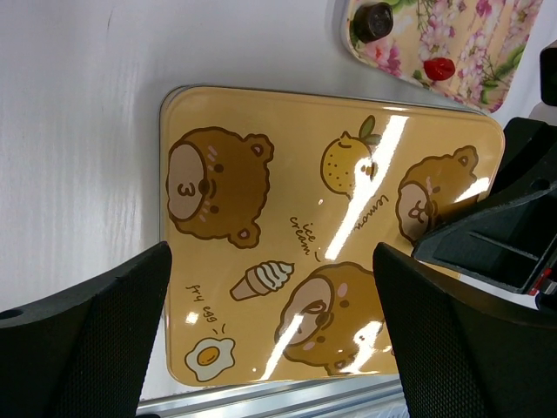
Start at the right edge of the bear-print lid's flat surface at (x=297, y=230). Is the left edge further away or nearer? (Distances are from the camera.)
Nearer.
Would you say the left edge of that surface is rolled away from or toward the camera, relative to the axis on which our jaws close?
Toward.
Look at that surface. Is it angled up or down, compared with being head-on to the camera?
Down.
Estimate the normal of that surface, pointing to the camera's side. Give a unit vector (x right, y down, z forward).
x=0.17, y=0.35, z=-0.92
